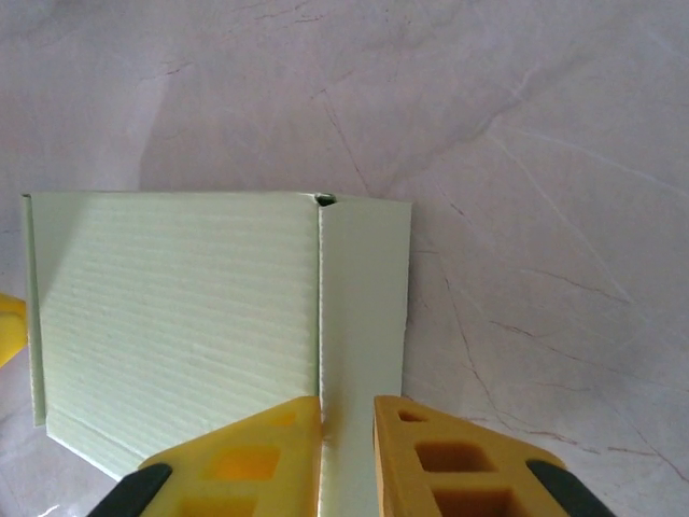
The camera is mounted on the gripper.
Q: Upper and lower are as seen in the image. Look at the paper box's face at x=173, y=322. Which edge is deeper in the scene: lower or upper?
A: Lower.
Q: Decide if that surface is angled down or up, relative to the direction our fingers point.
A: Up.
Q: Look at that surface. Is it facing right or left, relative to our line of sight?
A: Left.
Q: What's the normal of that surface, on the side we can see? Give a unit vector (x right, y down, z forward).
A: x=-0.52, y=0.07, z=-0.85
